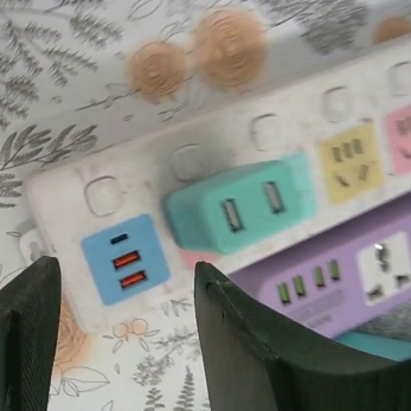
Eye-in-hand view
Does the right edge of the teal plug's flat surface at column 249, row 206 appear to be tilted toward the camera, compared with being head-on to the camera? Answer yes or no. no
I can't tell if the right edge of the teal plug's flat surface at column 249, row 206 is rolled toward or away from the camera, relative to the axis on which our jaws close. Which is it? away
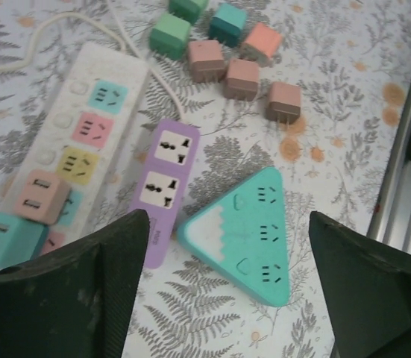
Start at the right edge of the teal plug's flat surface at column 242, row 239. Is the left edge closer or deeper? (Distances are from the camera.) closer
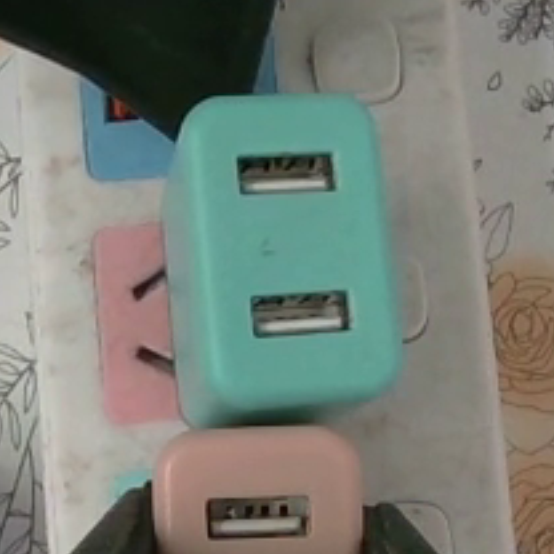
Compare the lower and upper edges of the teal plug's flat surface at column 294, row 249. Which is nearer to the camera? lower
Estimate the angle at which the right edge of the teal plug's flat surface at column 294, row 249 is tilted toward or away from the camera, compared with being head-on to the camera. away by 7°
